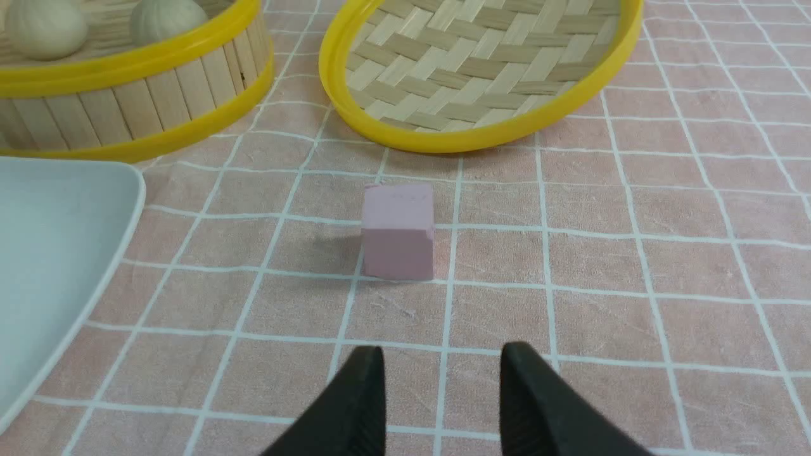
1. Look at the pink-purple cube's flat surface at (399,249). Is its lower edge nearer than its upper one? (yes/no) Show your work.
Normal (right, down, forward): [-0.08, 0.69, -0.72]
Result: No
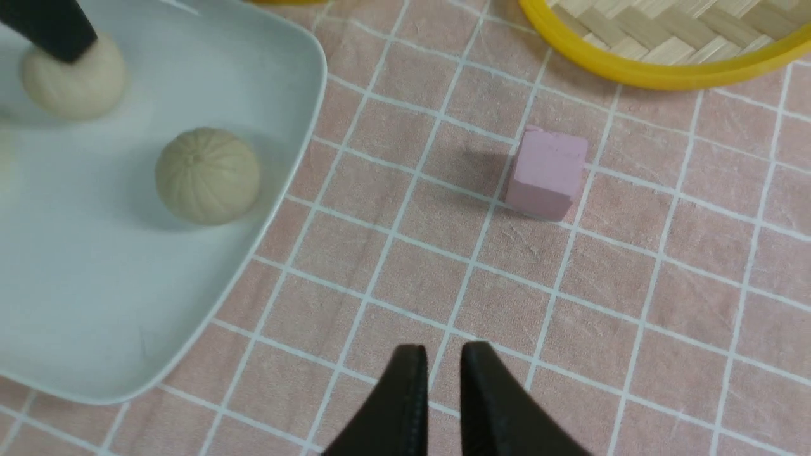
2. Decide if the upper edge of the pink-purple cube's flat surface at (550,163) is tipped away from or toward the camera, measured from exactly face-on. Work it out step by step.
Normal (right, down, forward): [0.00, -0.33, -0.94]
Result: Away from the camera
